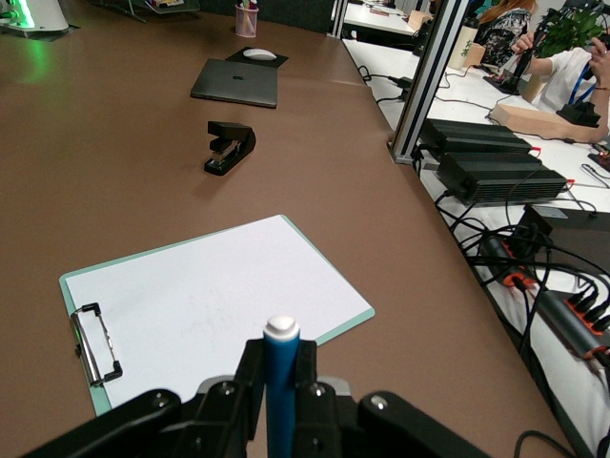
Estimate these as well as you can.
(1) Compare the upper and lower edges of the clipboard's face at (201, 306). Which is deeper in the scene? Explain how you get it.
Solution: Normal (right, down, forward): (0.17, -0.77, -0.61)
Result: upper
